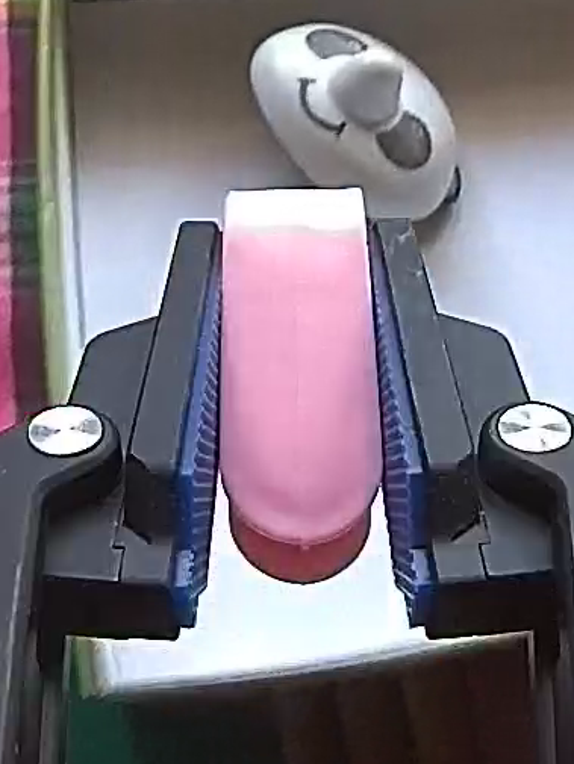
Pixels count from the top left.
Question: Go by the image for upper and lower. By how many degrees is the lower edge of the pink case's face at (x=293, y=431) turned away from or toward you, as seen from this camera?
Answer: toward by 6 deg

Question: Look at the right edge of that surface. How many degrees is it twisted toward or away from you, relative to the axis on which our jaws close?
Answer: toward by 9 deg

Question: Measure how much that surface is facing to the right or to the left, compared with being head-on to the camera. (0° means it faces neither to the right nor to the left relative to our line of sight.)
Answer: left by 8 deg

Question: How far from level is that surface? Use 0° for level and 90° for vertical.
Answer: 16 deg

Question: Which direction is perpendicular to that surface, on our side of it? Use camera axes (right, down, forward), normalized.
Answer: x=-0.14, y=-0.15, z=-0.98

